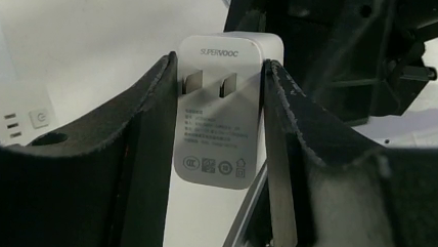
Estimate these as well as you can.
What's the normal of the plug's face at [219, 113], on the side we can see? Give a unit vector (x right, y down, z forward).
[-0.18, 0.27, -0.94]

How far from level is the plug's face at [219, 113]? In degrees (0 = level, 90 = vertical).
71 degrees

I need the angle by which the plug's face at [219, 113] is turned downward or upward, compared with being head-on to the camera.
15 degrees down

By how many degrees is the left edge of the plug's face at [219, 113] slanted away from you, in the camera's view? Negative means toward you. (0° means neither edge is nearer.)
11

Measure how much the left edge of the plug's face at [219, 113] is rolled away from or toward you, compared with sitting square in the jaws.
7 degrees away

